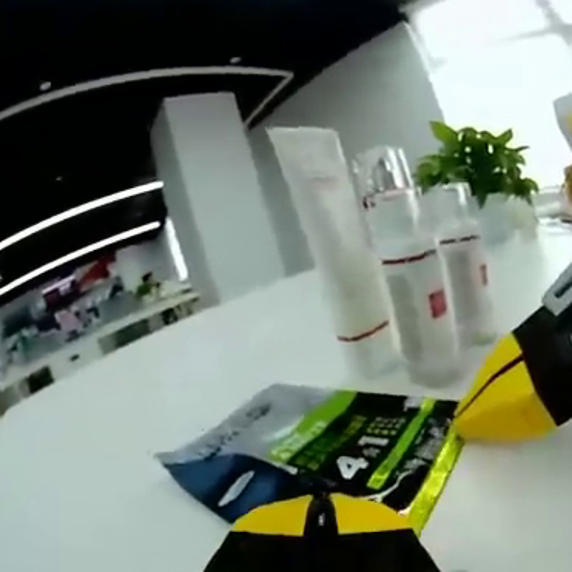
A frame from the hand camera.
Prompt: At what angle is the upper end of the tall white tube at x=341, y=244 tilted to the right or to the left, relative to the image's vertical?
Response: Left by 16 degrees

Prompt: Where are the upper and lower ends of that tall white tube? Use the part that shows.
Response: x=300, y=118 and x=375, y=374

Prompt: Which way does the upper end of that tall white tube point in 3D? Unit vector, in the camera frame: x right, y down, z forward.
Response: [-0.29, -0.96, -0.04]

